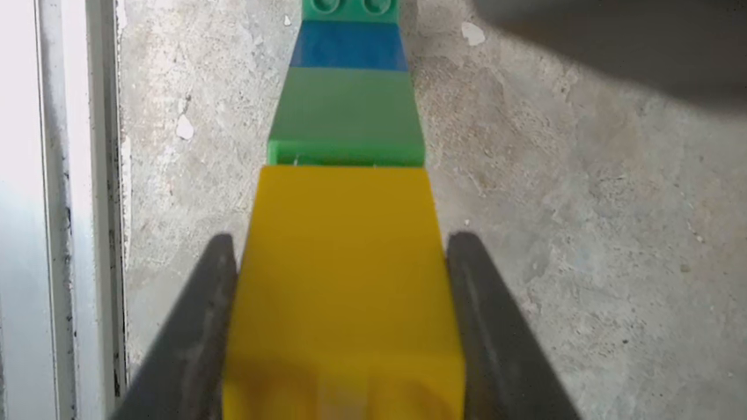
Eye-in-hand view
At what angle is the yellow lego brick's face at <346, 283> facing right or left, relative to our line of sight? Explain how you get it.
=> Normal (right, down, forward): (0.02, -0.80, -0.60)
Result: 0°.
